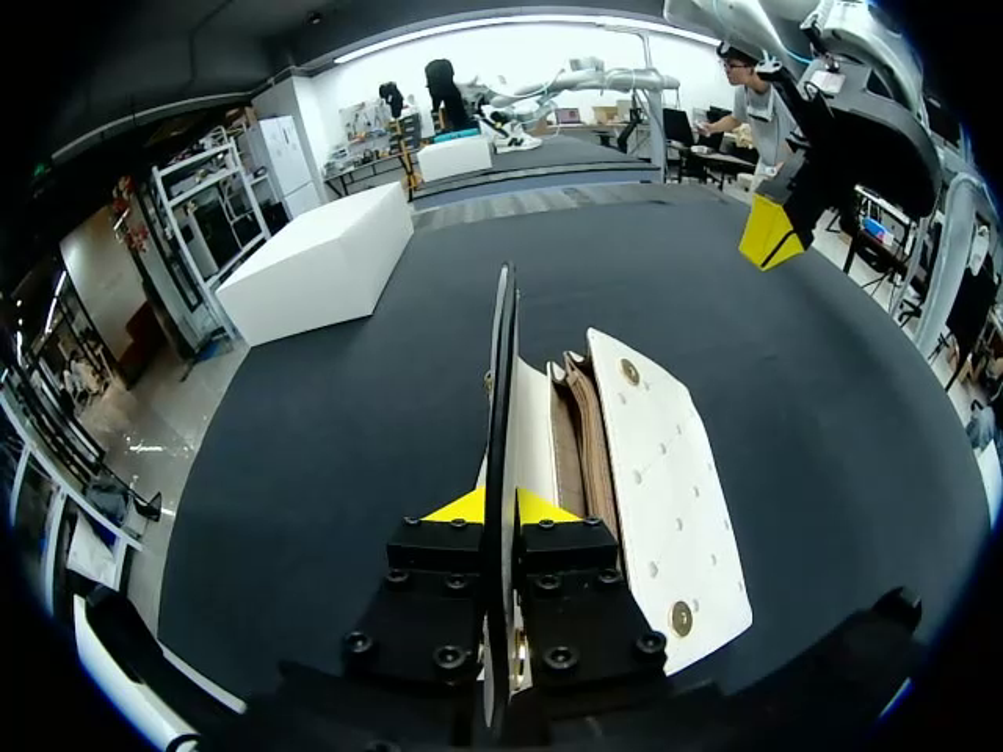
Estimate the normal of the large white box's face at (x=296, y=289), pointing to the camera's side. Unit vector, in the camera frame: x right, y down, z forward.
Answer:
[0.05, 0.68, -0.73]
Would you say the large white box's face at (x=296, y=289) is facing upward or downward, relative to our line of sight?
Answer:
Downward
